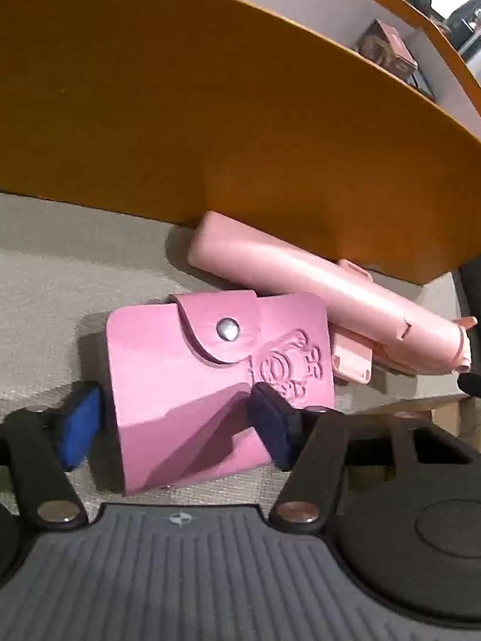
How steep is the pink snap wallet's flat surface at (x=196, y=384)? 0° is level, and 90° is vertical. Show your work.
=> Normal (right, down, forward): [0.47, -0.17, -0.87]
Up: [0.47, -0.31, -0.83]
Result: 9°
